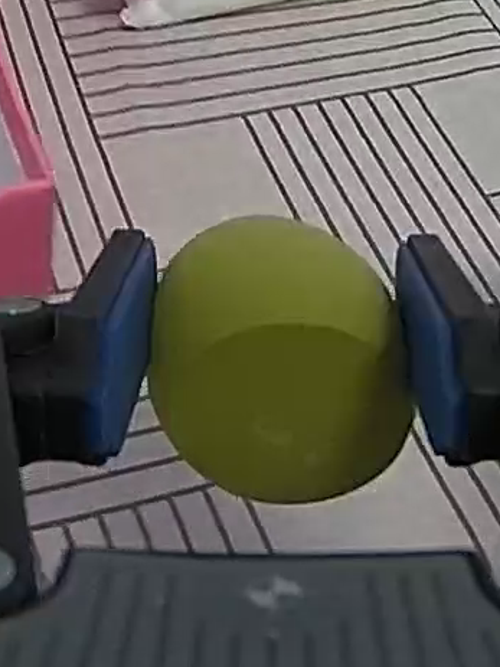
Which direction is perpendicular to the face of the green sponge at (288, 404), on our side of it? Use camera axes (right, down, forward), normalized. x=-0.05, y=0.46, z=-0.89
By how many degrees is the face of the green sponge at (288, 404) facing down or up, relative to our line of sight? 31 degrees down
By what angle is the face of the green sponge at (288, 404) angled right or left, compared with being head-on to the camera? 1 degree left
